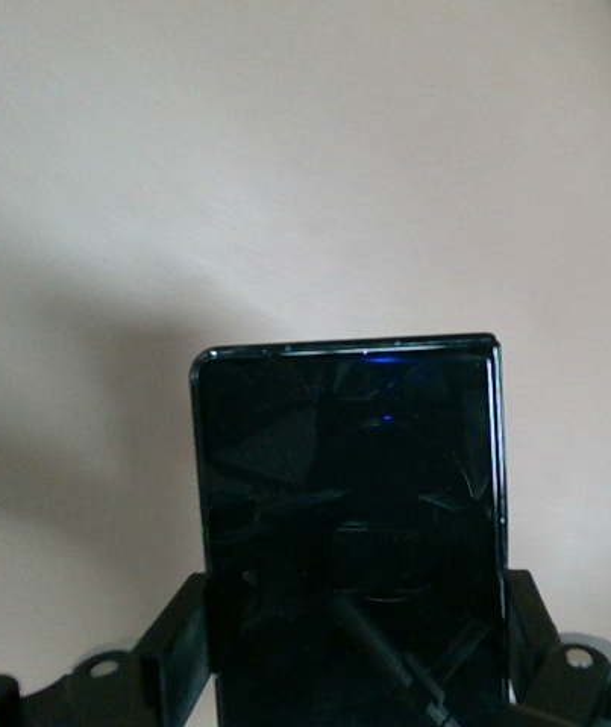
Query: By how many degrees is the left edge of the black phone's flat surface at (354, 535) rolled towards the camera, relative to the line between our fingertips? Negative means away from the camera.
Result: -1
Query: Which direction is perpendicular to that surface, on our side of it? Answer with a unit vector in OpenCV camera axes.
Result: [-0.18, 0.06, -0.98]
